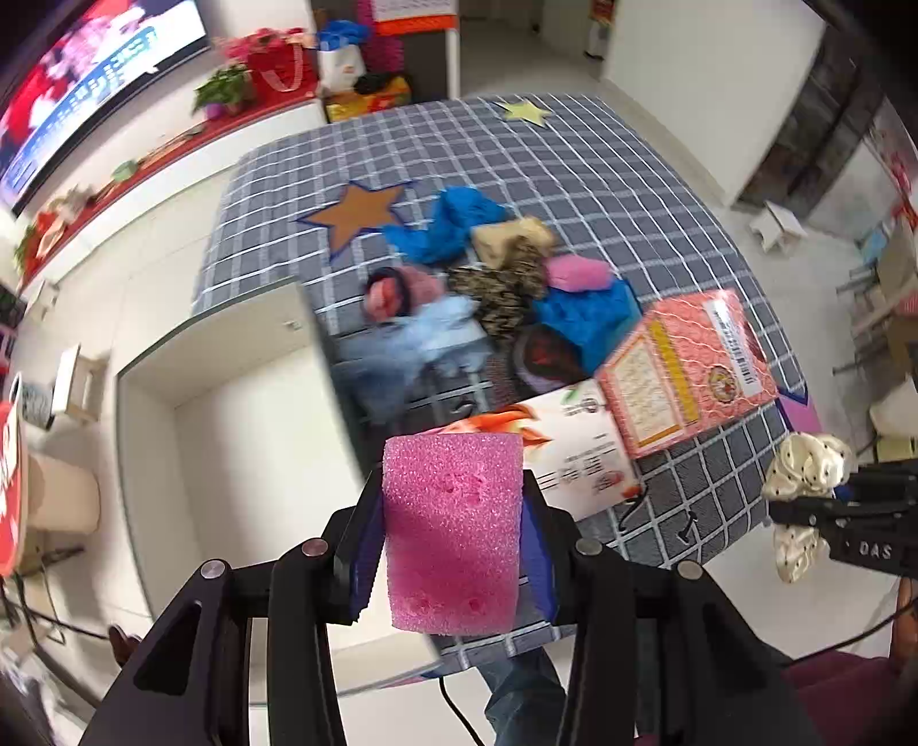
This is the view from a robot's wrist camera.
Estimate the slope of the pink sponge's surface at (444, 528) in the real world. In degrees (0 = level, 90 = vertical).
8 degrees
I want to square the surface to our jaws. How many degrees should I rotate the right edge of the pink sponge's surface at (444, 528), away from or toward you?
turn it 4 degrees away from me
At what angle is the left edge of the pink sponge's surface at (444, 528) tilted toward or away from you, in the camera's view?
4 degrees away from me
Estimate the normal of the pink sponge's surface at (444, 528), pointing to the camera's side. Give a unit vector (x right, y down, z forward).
[-0.03, -0.24, -0.97]
